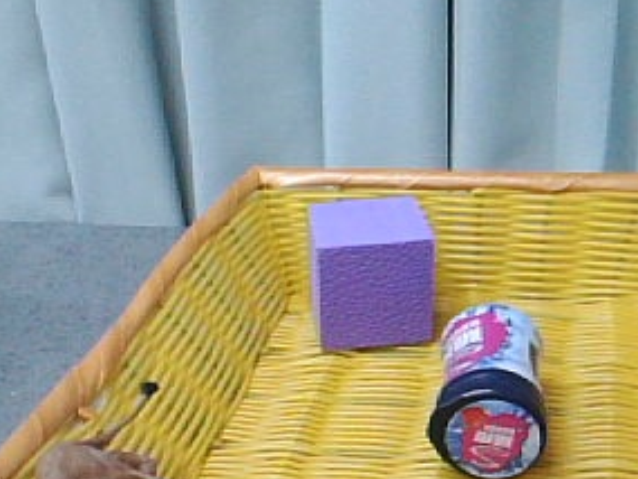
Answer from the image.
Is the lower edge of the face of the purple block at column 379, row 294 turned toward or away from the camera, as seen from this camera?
Away from the camera.
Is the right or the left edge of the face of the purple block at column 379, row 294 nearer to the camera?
The left edge.
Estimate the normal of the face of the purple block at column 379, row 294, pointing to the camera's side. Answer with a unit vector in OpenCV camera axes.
(0.12, 0.47, -0.88)
